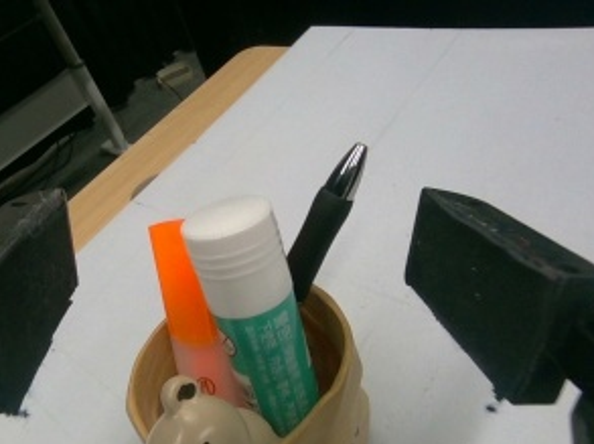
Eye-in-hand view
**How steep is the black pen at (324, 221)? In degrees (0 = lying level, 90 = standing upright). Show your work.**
Ends: upper (361, 143); lower (289, 296)
Axis, lower to upper (right, down, forward): x=0.39, y=-0.88, z=-0.27
Up: x=-0.18, y=-0.70, z=-0.69
Result: 47 degrees

